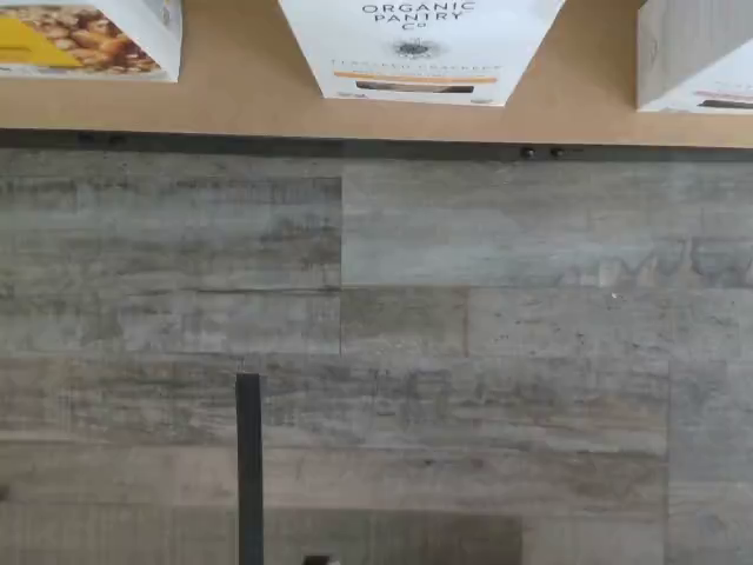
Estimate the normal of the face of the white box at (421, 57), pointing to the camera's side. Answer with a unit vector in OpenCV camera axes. (-0.04, 1.00, 0.01)
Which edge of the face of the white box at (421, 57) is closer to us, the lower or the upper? upper
